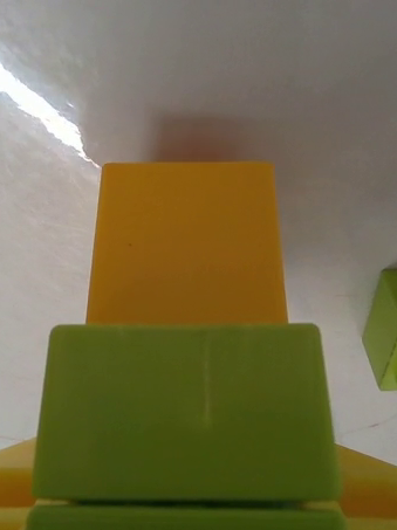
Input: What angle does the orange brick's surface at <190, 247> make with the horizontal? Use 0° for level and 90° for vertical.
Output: 73 deg
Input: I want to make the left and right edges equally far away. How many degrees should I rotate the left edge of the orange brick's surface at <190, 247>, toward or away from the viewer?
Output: turn it 1 deg toward the viewer
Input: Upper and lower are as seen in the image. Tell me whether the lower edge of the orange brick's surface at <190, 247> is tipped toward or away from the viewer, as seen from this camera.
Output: toward
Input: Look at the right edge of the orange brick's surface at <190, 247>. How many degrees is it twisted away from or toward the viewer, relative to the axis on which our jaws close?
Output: 1 deg toward
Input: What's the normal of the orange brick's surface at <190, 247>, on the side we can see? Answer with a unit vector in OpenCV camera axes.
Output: [0.01, -0.49, -0.87]
